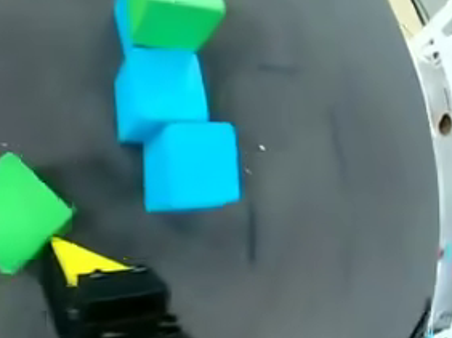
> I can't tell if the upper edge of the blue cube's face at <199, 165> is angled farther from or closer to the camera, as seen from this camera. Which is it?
farther
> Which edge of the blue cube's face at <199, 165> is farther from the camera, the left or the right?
the right edge
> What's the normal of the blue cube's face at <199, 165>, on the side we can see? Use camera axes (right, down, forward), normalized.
x=0.53, y=-0.19, z=-0.83
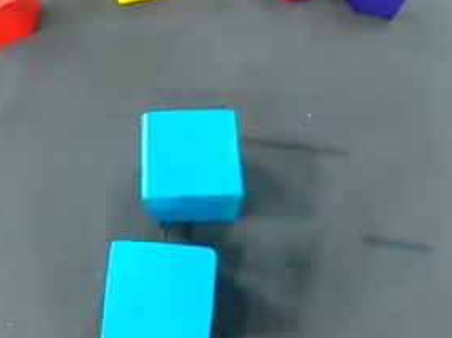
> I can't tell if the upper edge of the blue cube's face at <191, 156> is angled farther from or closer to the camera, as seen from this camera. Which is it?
farther
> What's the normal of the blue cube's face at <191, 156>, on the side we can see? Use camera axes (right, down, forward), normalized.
x=0.07, y=-0.40, z=-0.91
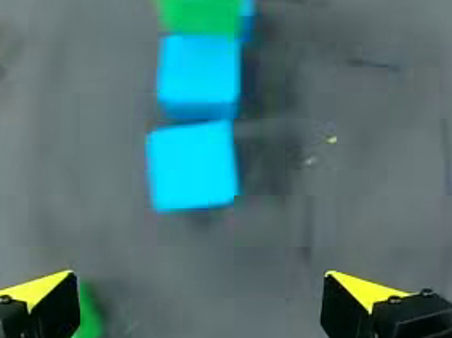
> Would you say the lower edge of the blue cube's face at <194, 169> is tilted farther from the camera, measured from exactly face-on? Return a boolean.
false
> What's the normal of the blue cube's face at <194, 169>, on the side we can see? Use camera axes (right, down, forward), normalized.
x=0.05, y=-0.14, z=-0.99
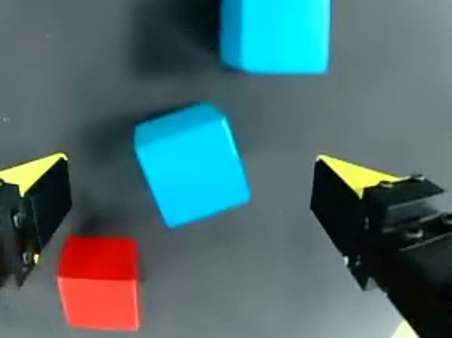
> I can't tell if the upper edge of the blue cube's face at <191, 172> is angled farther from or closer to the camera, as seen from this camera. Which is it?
closer
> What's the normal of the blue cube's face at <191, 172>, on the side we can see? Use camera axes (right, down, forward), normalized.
x=0.21, y=0.39, z=-0.90
